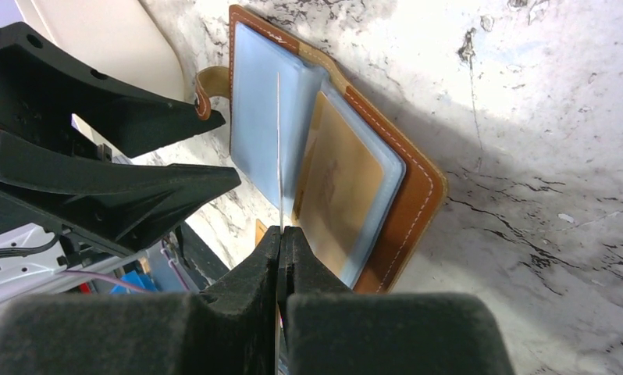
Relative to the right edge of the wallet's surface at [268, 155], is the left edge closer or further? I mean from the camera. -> Further.
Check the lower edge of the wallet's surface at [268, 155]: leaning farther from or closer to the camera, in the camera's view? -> Farther from the camera.
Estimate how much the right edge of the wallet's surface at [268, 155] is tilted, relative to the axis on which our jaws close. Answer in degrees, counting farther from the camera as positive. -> -52
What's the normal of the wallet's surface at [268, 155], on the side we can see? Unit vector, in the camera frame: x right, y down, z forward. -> (-0.77, 0.28, -0.57)
